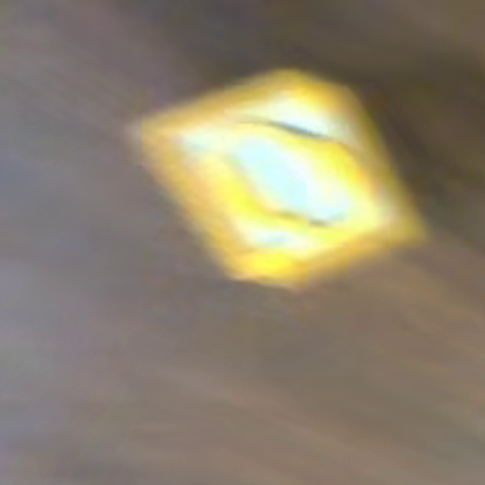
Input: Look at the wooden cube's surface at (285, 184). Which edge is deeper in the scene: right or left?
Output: Left
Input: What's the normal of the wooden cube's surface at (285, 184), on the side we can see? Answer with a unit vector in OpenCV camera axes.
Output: [-0.24, 0.17, -0.96]
